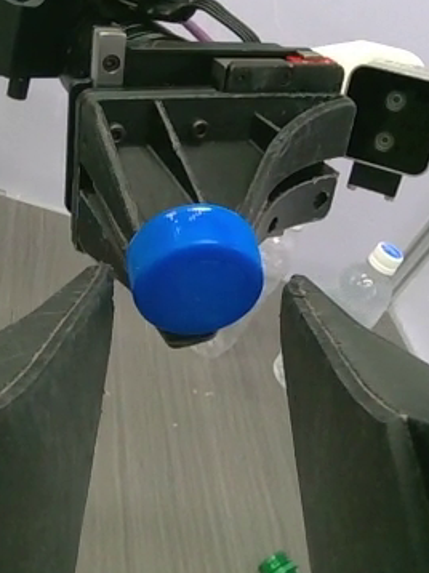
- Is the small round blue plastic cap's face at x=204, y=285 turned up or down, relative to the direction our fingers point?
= up
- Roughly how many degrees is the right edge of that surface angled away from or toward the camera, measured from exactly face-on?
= 6 degrees away
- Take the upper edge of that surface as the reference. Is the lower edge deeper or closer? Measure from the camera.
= deeper
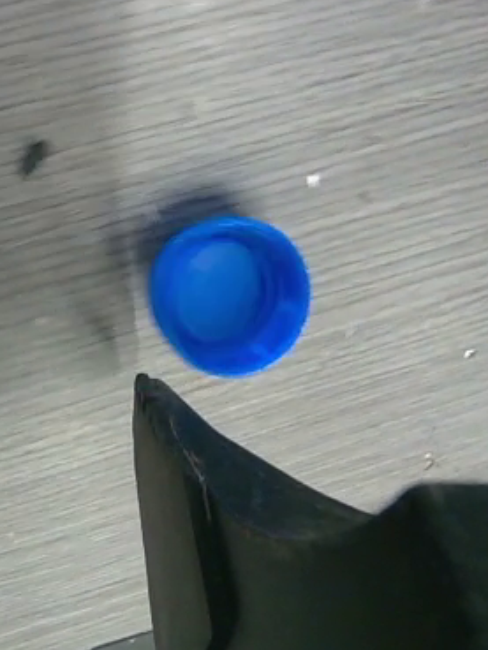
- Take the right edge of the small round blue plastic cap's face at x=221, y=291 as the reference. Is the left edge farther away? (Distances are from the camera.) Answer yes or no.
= no
